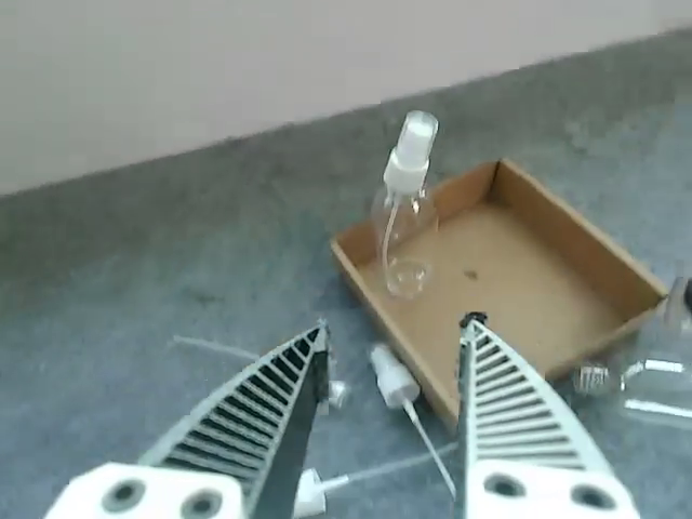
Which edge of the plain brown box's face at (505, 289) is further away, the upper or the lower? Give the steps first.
Normal (right, down, forward): x=-0.13, y=-0.59, z=-0.79
Result: The upper edge
